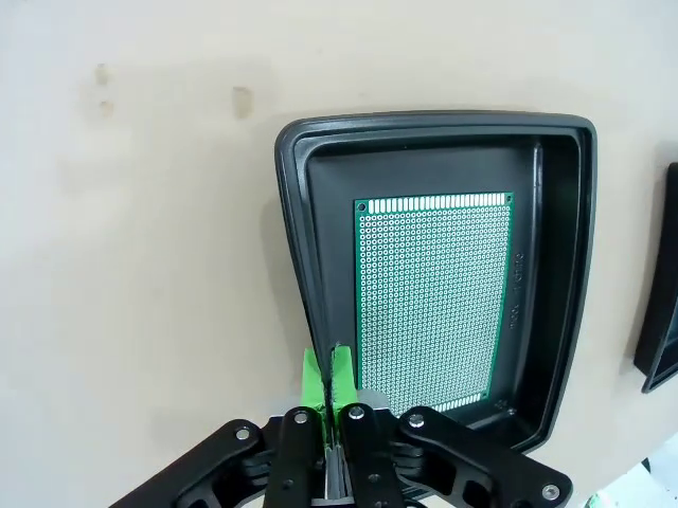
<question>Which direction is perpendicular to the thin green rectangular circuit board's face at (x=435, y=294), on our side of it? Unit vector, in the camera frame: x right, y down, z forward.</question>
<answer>[0.21, 0.29, -0.93]</answer>
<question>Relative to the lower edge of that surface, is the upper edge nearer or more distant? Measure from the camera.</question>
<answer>nearer</answer>
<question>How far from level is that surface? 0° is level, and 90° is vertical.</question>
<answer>1 degree</answer>
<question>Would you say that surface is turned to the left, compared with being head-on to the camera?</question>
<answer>no</answer>
